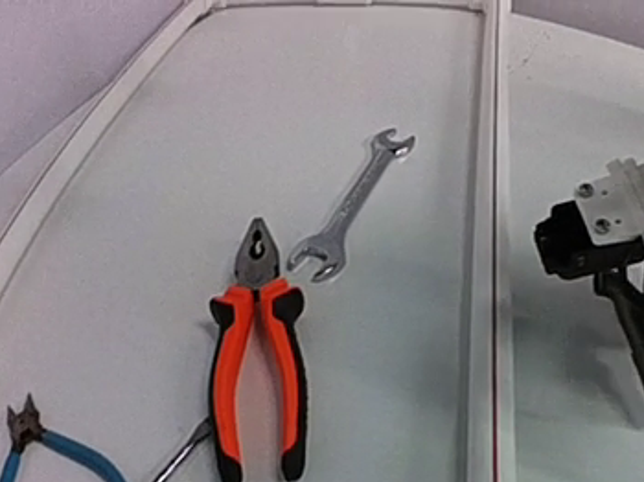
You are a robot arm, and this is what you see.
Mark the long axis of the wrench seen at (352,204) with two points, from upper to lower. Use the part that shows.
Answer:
(400,129) and (307,281)
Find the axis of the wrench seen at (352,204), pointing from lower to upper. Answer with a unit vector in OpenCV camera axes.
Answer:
(0.38, -0.64, 0.67)
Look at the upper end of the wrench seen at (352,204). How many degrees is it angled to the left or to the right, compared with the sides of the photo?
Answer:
Right by 32 deg
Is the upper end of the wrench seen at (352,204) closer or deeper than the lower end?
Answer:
Deeper
